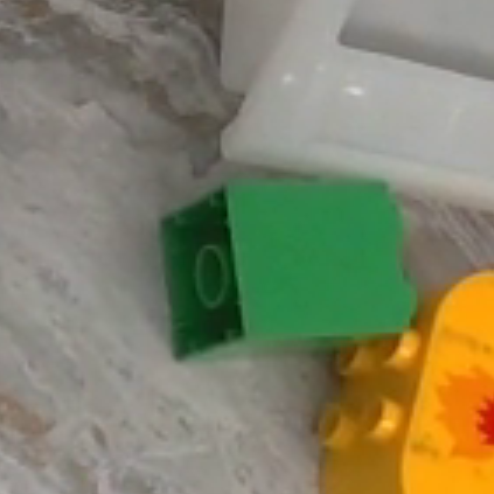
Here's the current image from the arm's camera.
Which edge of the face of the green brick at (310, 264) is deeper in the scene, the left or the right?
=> Right.
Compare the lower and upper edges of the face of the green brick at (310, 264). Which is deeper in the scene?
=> Upper.
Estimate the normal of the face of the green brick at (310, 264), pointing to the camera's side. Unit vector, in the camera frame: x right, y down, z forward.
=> (0.47, -0.19, -0.86)
